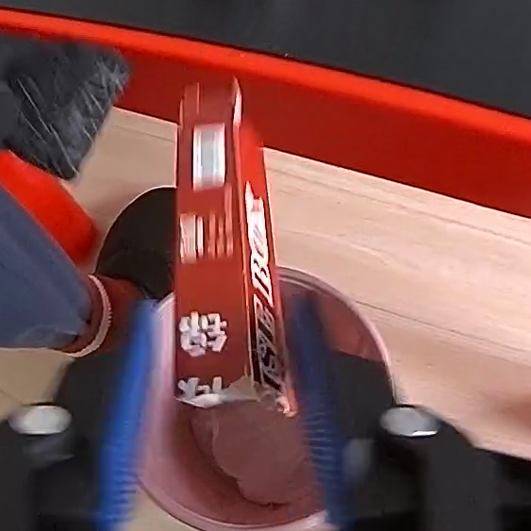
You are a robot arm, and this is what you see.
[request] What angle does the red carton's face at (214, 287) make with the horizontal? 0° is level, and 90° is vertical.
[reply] 5°
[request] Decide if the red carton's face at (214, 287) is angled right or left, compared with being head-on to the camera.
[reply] left
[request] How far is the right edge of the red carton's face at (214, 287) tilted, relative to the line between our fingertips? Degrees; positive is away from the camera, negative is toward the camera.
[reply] -15
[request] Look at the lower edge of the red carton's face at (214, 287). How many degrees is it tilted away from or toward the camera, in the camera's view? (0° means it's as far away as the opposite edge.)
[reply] 23° toward the camera
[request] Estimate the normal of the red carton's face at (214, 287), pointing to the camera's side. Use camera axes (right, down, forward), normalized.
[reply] [-0.19, -0.41, -0.89]
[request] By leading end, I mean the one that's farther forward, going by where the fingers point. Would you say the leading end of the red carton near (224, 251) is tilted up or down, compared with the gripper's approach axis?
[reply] up
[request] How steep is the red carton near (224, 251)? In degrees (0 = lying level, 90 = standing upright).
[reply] 2°
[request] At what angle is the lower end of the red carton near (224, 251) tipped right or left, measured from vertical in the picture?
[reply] 3° right
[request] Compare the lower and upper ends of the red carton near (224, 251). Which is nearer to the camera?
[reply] the lower end
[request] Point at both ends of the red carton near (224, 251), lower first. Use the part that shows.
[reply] (233, 417) and (214, 83)
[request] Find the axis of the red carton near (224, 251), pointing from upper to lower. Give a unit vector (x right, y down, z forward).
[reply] [0.09, 0.90, -0.42]
